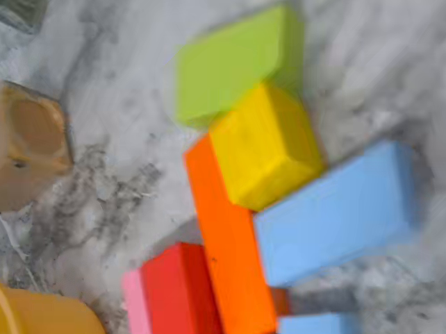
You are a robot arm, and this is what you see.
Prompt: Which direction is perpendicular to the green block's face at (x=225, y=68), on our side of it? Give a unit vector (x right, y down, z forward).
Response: [-0.69, -0.15, -0.71]

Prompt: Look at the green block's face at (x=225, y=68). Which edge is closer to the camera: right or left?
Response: the right edge

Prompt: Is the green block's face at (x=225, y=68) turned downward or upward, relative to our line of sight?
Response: upward

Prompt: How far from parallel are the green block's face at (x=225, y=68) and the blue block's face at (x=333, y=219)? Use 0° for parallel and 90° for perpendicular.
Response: 2 degrees

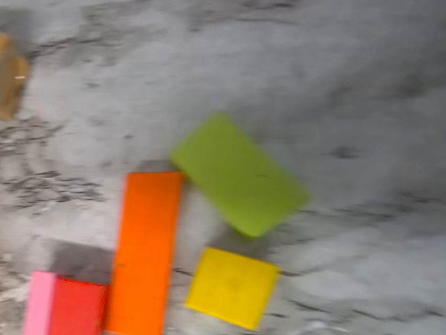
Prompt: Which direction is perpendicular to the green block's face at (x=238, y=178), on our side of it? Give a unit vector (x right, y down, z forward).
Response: [0.05, -0.22, -0.97]

